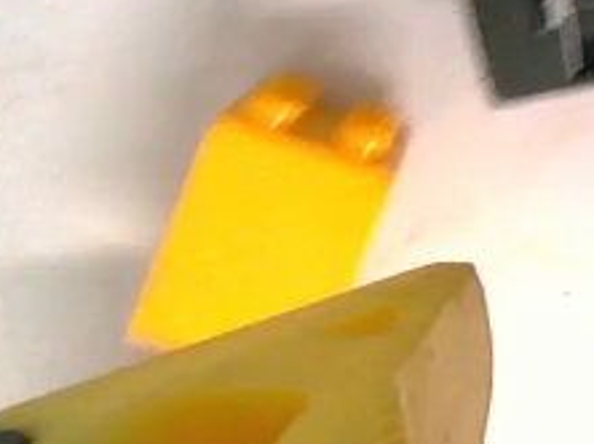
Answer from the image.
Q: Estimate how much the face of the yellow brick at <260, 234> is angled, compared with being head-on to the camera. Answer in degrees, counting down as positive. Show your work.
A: Normal (right, down, forward): [-0.16, 0.27, -0.95]
Result: 16
